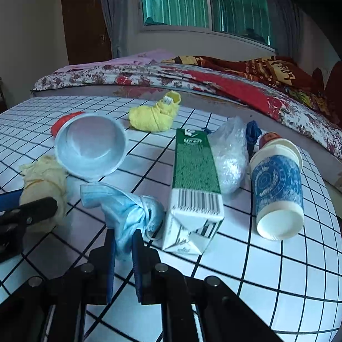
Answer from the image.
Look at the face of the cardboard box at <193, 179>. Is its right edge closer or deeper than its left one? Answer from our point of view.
Deeper
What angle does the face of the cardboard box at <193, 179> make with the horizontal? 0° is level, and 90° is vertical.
2 deg
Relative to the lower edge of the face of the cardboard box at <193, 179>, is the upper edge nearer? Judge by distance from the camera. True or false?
False
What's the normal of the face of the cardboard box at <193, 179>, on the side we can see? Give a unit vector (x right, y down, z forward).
(0.07, -0.80, -0.59)
